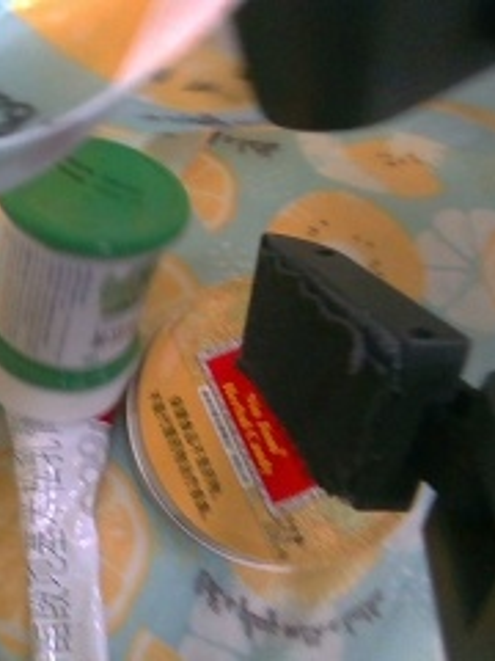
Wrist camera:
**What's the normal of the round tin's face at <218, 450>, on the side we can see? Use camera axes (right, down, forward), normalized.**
(0.34, -0.28, -0.90)

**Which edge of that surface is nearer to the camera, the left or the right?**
The left edge

